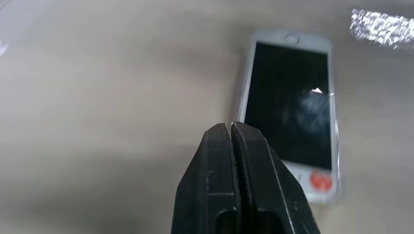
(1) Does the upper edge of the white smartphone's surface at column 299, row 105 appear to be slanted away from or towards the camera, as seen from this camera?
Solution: Away.
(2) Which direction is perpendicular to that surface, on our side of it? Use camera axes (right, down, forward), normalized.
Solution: (0.04, -0.52, -0.85)
